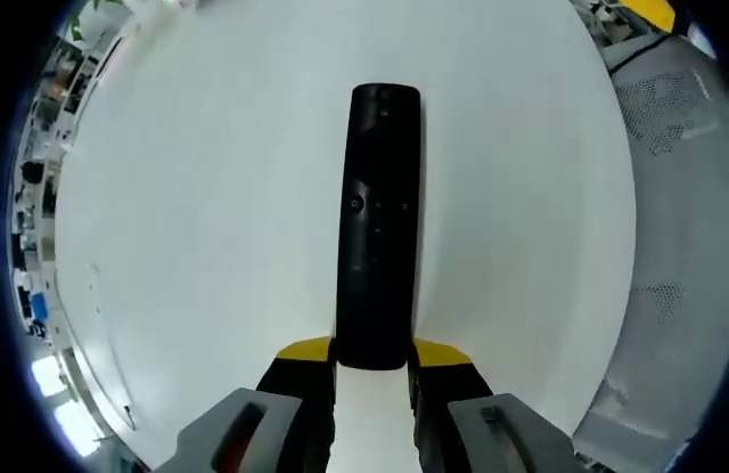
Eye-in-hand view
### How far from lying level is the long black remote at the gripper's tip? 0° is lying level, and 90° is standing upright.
0°

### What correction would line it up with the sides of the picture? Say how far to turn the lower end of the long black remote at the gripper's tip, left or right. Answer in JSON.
{"turn": "right", "degrees": 3}

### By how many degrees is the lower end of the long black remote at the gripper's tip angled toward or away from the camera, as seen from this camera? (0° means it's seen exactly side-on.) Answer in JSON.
{"direction": "none", "degrees": 0}

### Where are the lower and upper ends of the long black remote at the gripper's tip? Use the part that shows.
(372, 369) and (385, 84)

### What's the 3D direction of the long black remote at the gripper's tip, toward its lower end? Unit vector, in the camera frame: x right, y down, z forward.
[-0.05, 1.00, 0.04]

